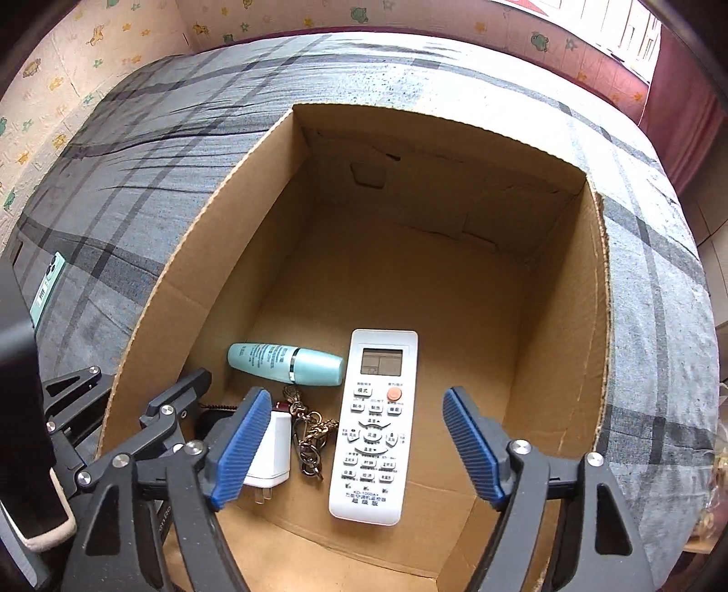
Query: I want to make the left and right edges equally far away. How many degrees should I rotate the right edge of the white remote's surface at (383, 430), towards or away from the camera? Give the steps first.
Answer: Normal (right, down, forward): x=-0.07, y=-0.51, z=-0.86
Result: 0°.
